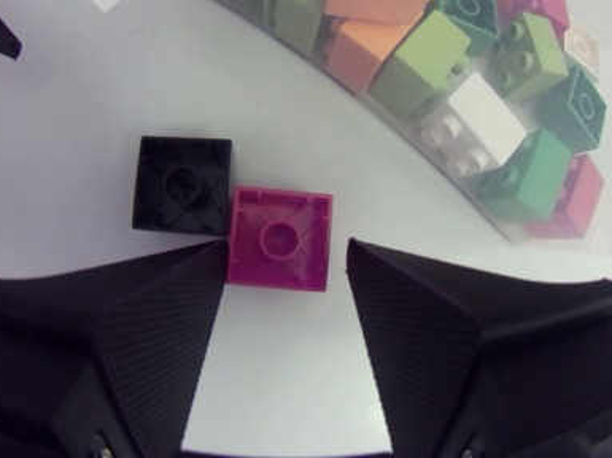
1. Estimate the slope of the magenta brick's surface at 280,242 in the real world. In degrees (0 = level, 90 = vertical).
4°
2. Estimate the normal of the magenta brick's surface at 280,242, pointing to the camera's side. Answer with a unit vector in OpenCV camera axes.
x=0.05, y=-0.03, z=-1.00
